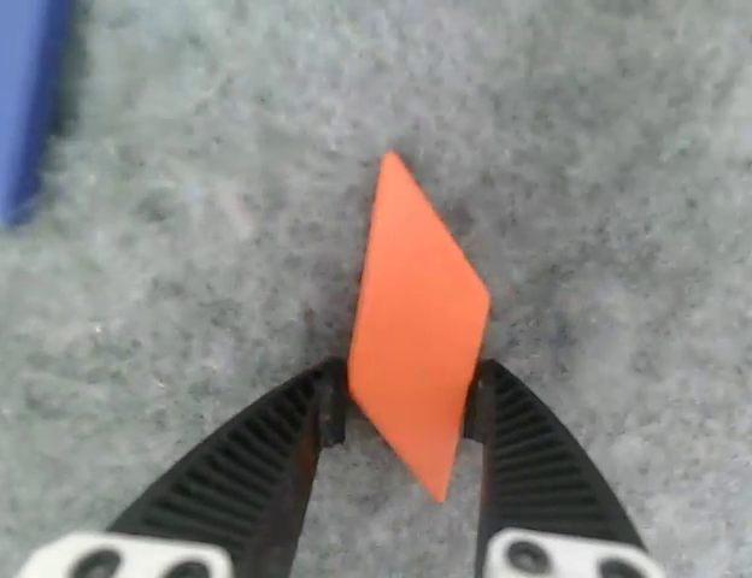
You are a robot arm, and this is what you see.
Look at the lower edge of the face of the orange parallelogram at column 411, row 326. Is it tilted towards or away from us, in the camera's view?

Away.

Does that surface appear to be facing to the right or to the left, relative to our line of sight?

Right.

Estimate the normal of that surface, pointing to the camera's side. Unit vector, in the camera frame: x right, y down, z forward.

(0.15, 0.24, -0.96)

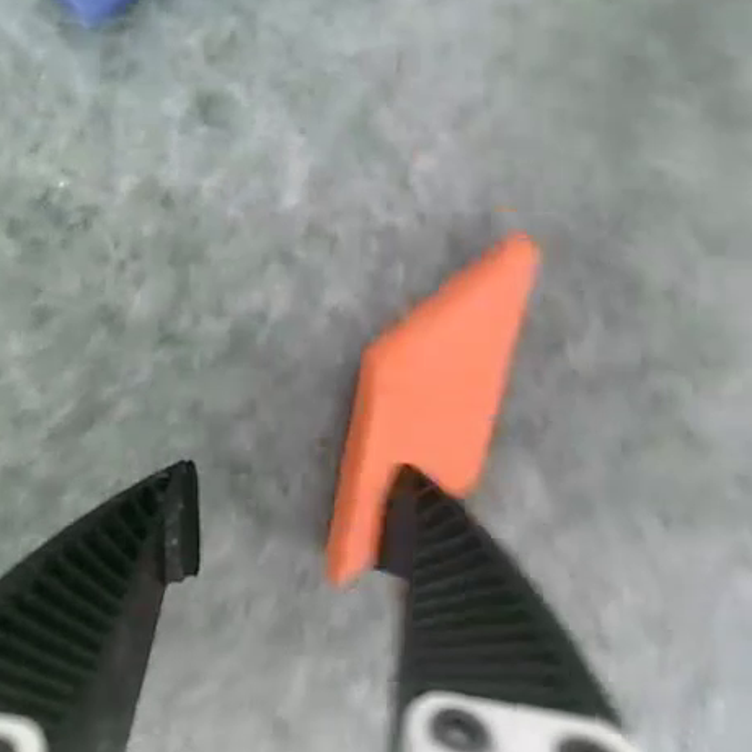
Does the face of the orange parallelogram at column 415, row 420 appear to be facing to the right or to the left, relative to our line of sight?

Right.

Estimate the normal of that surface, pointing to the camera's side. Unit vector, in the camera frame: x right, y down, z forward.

(0.46, 0.41, -0.79)

